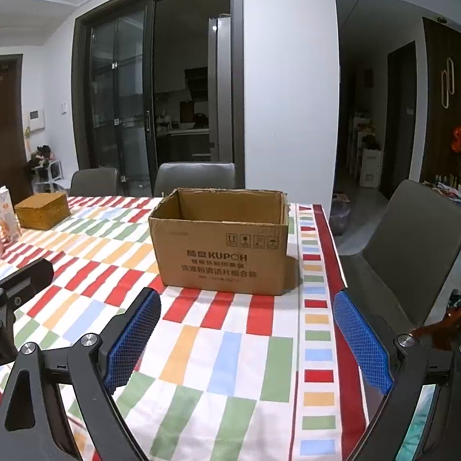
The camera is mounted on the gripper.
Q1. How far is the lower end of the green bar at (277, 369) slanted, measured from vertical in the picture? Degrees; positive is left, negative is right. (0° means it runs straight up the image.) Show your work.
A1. Ends: lower (275, 401); upper (279, 337)
Result: 4

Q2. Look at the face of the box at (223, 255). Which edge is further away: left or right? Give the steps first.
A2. Normal (right, down, forward): x=-0.18, y=0.50, z=-0.84
Result: left

